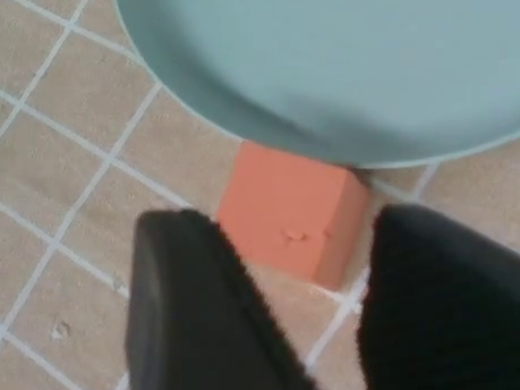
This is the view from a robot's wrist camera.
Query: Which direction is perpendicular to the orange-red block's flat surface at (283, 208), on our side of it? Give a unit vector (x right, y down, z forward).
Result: (-0.25, -0.15, -0.96)
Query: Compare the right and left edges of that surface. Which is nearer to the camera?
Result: Right
